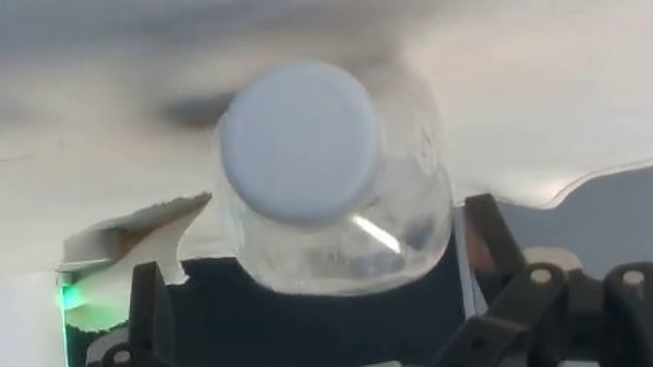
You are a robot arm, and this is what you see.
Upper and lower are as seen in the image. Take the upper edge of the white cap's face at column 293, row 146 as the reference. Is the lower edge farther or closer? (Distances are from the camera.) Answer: Closer
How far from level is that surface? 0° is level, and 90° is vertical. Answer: 90°
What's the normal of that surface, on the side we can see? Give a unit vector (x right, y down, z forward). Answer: (0.01, -0.13, -0.99)
